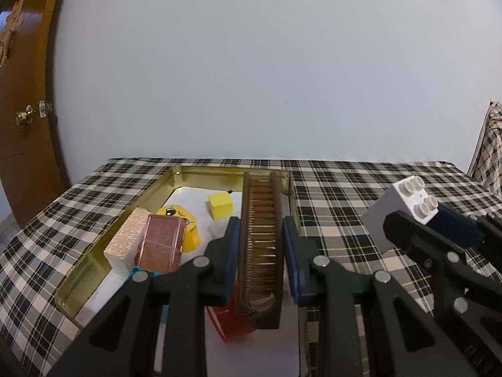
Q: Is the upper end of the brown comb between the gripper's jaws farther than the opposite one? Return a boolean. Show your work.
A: Ends: upper (263,171); lower (258,329)
Axis, lower to upper (right, down, forward): [0.06, -0.85, 0.53]
Result: True
